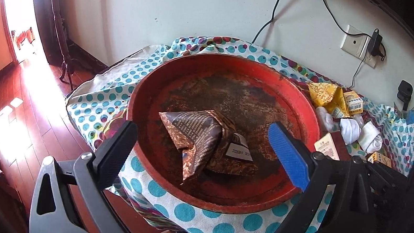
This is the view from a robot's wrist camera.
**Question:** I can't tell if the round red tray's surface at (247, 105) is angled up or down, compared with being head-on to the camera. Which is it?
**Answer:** Up

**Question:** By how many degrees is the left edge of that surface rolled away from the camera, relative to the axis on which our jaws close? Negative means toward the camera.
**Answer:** -6

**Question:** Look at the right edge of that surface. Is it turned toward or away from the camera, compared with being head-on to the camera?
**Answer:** Away from the camera

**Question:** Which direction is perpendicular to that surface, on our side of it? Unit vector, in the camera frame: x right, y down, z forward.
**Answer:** x=0.14, y=-0.64, z=-0.76

